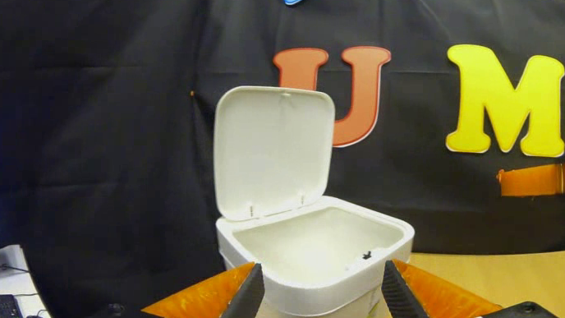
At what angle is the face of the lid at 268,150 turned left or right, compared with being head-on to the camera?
right by 34°
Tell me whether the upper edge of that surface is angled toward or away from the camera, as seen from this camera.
toward
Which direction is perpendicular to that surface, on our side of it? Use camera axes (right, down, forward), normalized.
(0.59, 0.23, -0.77)
